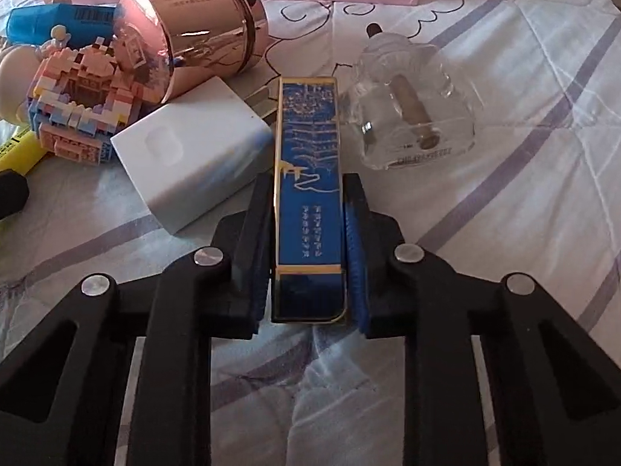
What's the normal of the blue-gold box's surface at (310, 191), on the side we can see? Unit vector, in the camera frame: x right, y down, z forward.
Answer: (0.06, -0.28, -0.96)
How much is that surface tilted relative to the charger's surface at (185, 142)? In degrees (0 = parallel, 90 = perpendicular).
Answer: 8°
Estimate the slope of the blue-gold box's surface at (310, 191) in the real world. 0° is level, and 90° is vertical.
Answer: 9°
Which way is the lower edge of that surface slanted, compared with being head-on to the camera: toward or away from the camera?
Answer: toward
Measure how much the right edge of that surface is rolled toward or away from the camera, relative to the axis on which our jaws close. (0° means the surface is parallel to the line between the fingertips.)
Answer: 2° away
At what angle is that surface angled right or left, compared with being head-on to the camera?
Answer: 3° right
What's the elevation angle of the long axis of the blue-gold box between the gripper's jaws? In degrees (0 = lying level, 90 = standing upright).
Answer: 6°
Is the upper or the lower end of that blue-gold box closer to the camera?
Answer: lower
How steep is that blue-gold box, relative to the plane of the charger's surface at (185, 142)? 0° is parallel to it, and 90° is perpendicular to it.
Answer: 5°
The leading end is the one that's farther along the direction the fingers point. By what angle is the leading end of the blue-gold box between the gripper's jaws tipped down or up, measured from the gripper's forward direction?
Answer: 38° up
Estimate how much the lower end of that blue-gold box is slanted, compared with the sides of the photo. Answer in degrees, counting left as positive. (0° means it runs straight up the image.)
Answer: 1
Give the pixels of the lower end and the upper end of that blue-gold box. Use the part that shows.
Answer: (305, 322) and (310, 77)
